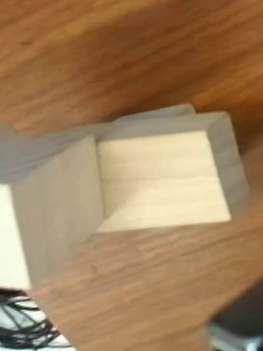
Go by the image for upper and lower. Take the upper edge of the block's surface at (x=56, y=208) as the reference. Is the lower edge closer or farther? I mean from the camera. farther
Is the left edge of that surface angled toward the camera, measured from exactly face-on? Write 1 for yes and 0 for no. 1
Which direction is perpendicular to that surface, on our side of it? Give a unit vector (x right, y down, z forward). x=0.85, y=0.13, z=-0.51
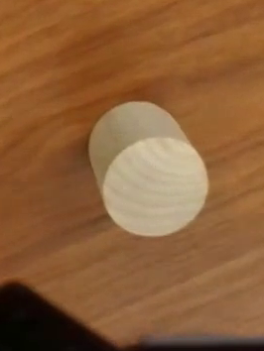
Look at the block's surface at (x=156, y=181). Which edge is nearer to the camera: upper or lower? the upper edge
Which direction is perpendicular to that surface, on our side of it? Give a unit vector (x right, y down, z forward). x=0.15, y=0.41, z=-0.90
